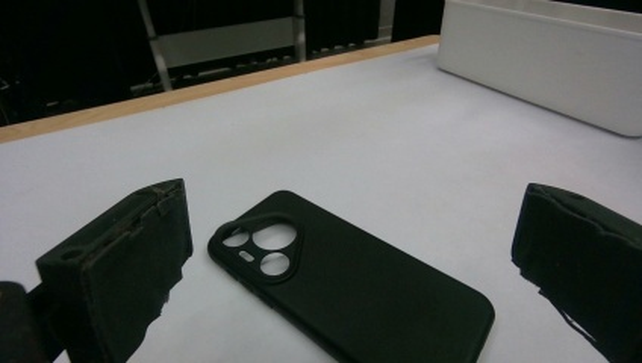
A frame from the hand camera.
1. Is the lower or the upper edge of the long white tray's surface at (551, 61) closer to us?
The upper edge
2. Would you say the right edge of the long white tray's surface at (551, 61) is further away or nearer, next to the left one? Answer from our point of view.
Nearer
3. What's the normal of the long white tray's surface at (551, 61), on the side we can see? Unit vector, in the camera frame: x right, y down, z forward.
x=-0.81, y=0.40, z=-0.43
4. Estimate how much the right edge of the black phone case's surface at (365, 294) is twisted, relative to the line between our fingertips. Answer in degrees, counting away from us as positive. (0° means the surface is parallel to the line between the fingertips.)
0
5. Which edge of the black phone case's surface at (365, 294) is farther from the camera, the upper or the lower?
The upper edge
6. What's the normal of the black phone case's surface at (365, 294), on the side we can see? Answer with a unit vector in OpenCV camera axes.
x=0.00, y=-0.78, z=-0.63
